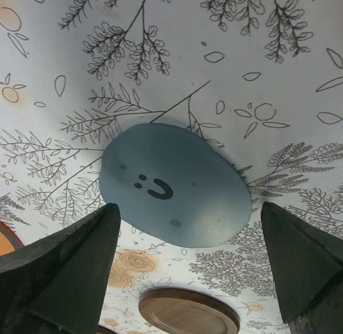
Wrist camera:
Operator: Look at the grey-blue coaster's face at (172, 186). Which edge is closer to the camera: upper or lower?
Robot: The upper edge.
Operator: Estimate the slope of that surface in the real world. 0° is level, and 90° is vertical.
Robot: 1 deg.
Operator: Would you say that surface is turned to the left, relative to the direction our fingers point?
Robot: Yes.
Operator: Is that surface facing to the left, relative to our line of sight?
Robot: Yes.
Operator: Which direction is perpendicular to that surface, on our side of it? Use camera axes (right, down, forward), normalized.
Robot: [-0.25, 0.65, -0.72]
